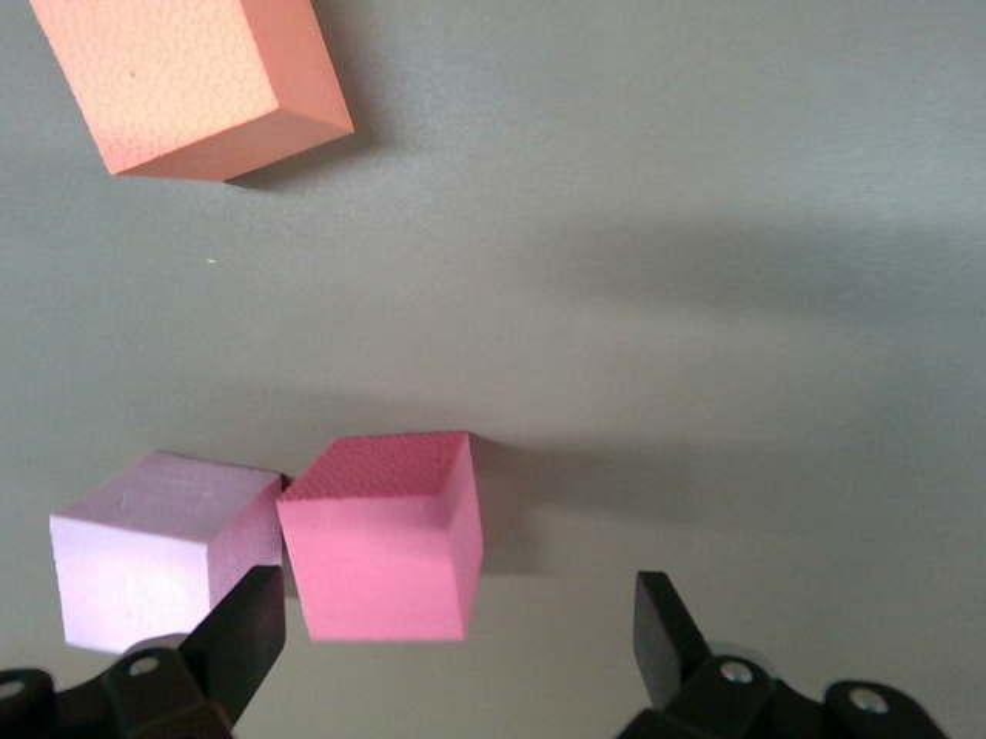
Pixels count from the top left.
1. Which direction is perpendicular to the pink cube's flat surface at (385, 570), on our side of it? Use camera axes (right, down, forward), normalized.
(-0.11, 0.25, -0.96)
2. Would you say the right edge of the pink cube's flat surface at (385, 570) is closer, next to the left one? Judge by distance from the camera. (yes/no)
yes
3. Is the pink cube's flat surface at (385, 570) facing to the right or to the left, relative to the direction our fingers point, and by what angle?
6° left
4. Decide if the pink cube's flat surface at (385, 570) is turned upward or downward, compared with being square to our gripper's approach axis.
down
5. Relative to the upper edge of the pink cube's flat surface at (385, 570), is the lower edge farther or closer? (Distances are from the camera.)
farther
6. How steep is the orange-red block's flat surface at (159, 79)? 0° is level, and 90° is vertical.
2°
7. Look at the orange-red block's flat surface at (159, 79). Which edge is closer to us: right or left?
right
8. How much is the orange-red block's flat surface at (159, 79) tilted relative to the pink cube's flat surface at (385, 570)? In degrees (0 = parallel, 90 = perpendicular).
3°
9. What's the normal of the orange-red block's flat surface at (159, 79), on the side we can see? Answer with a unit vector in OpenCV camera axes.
(-0.12, 0.31, -0.94)
